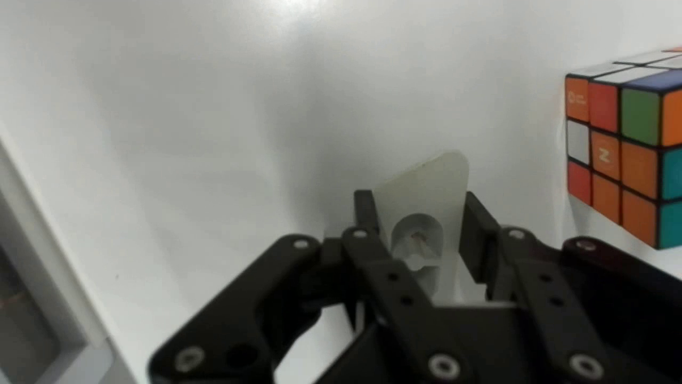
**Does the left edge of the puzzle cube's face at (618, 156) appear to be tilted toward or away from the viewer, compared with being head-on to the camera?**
Away from the viewer.

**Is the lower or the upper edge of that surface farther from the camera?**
The lower edge.

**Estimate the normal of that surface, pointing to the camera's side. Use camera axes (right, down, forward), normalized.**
[-0.97, 0.23, 0.09]

